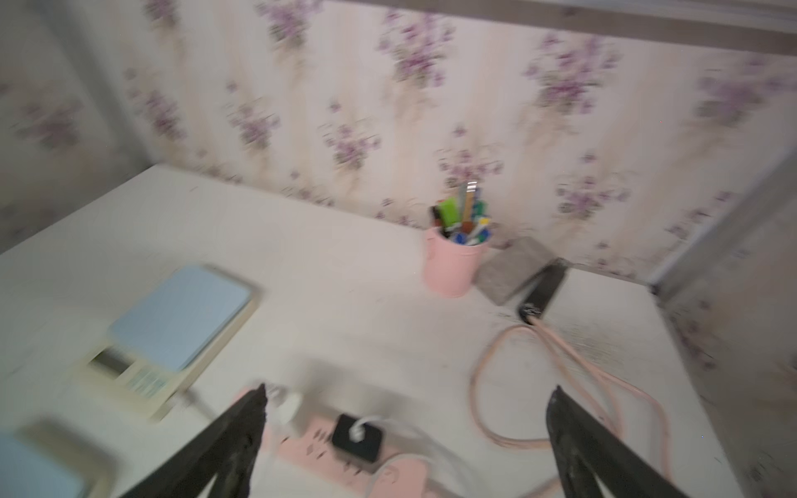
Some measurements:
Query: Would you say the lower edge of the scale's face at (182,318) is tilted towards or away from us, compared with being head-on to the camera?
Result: towards
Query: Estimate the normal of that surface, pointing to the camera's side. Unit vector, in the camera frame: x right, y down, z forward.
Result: x=0.07, y=-0.71, z=-0.70
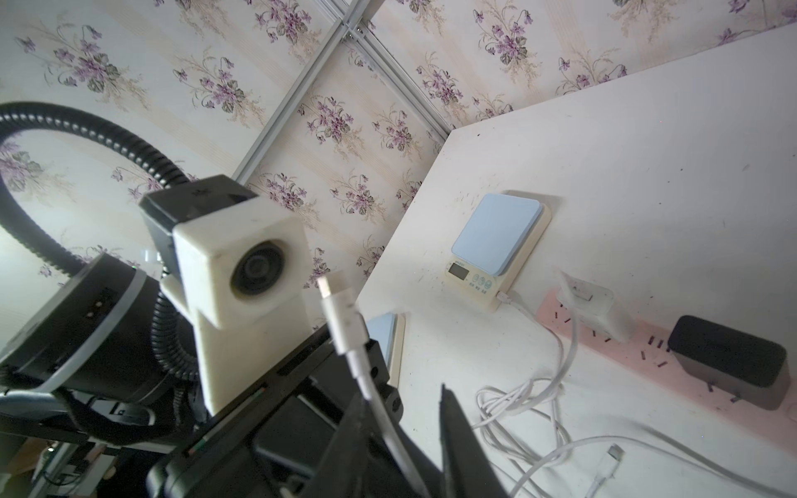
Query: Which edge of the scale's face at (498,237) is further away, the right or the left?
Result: left
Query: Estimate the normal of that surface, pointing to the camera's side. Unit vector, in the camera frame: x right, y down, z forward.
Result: x=-0.73, y=-0.49, z=-0.48
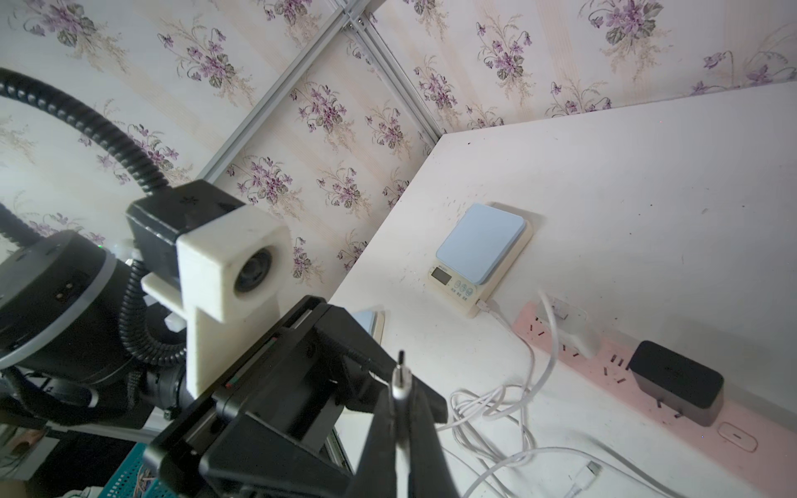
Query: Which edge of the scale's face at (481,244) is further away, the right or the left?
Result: left
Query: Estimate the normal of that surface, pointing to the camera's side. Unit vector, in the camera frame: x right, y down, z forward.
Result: x=-0.65, y=-0.54, z=-0.54
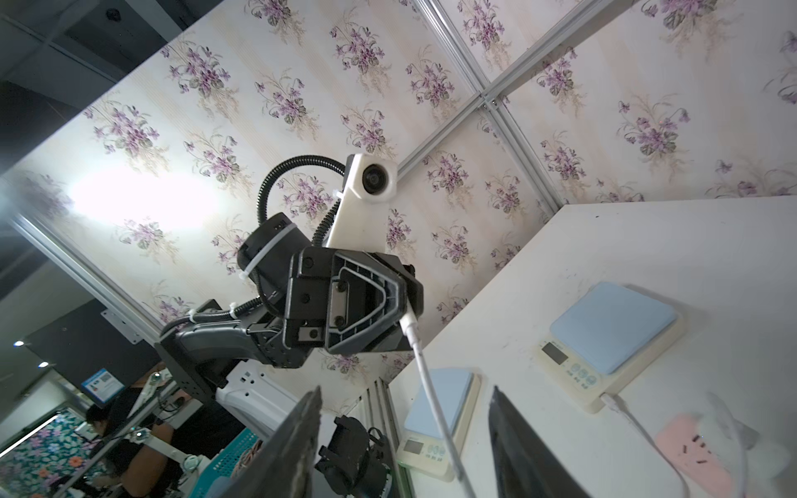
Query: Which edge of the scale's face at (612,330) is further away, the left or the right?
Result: left
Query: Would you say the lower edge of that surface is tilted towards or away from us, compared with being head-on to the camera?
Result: towards
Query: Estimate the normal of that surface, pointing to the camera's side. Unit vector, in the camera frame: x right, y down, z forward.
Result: x=-0.67, y=-0.72, z=-0.19
